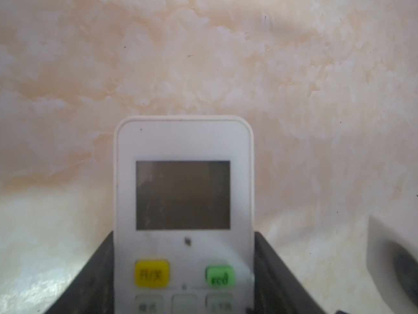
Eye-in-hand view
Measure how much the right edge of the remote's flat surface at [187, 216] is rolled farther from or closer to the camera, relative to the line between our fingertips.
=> Farther by 1°.
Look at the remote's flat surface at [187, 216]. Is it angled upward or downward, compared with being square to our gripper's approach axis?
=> Up.
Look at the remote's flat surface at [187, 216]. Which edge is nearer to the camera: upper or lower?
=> Upper.
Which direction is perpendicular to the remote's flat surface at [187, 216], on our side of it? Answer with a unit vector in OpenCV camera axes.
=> (0.15, 0.11, -0.98)
